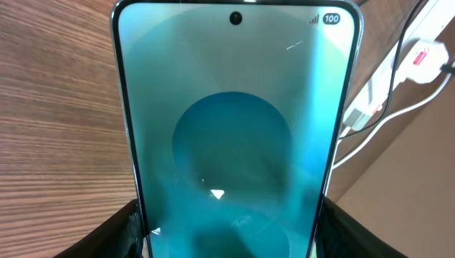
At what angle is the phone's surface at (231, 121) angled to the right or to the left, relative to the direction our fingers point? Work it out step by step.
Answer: Normal (right, down, forward): x=-0.03, y=0.37, z=-0.93
Fingers: x=0.01, y=-0.44, z=0.90
Result: 1 deg left
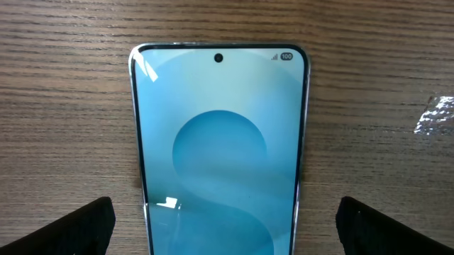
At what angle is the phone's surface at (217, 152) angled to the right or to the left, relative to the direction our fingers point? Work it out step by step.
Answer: Normal (right, down, forward): x=0.02, y=0.26, z=-0.97
Fingers: x=0.01, y=-0.44, z=0.90
Result: 1 deg right
